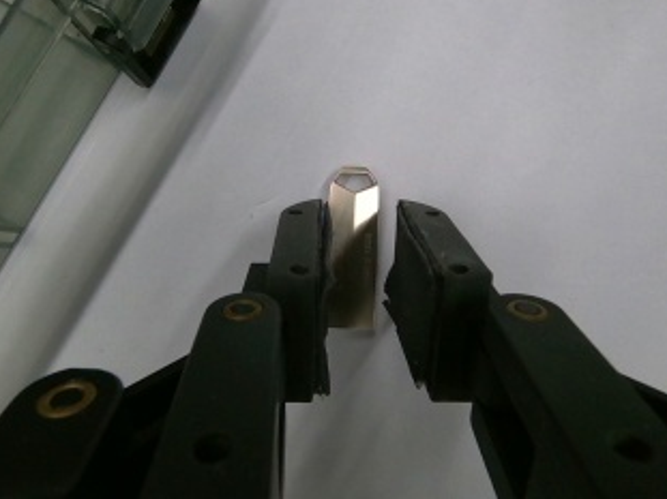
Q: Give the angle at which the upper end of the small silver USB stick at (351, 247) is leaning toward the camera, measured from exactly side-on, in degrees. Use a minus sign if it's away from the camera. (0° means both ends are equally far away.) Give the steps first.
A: Ends: upper (353, 167); lower (348, 328)
Axis, lower to upper (right, down, forward): x=0.03, y=-1.00, z=-0.09
Result: 5
